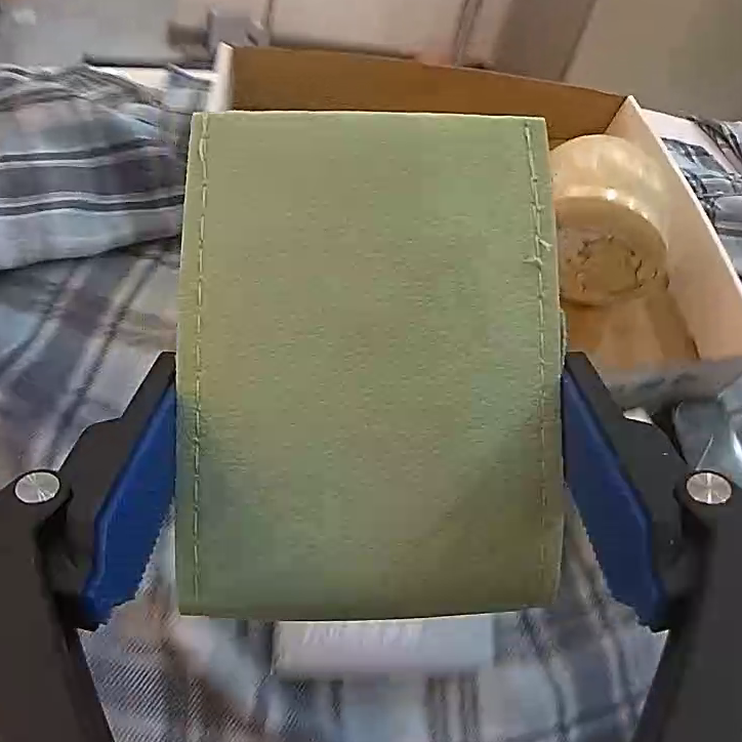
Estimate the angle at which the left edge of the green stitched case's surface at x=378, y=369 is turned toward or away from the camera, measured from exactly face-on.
4° toward
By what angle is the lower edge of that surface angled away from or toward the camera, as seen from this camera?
2° toward
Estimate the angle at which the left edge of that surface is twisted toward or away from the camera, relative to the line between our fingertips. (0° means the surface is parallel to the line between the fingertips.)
2° toward
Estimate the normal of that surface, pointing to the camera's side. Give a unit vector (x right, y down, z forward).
[0.06, -0.03, -1.00]
